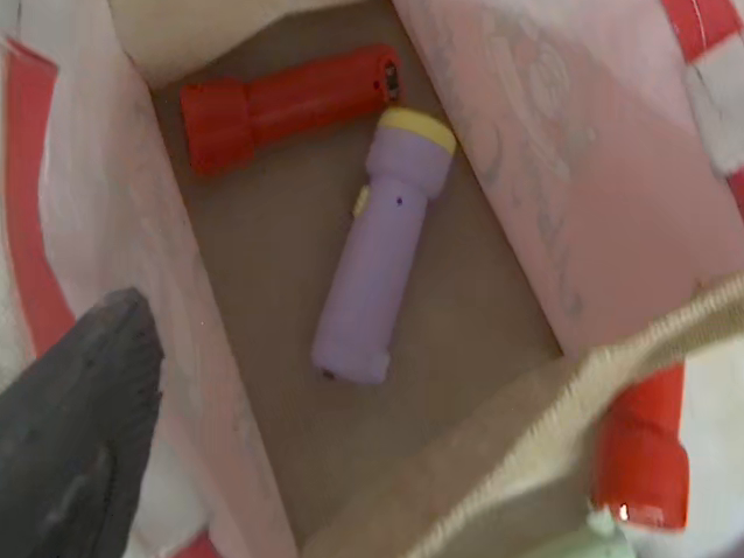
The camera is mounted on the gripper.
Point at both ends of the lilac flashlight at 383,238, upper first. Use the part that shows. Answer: 421,113 and 341,379
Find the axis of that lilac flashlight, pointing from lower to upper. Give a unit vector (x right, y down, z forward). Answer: x=0.31, y=-0.94, z=0.11
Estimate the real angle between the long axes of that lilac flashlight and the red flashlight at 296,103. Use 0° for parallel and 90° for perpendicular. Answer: 50°
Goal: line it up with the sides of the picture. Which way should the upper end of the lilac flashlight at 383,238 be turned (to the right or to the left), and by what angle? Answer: Turn it 17° left
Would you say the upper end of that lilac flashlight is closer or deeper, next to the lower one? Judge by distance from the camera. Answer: Deeper
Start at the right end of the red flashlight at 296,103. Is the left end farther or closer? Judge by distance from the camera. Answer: Closer
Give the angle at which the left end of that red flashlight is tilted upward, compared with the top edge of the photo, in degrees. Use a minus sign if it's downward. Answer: -19
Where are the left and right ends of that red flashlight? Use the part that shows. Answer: 185,142 and 399,67
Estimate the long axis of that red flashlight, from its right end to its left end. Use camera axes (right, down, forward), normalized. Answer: x=-0.90, y=0.36, z=-0.25
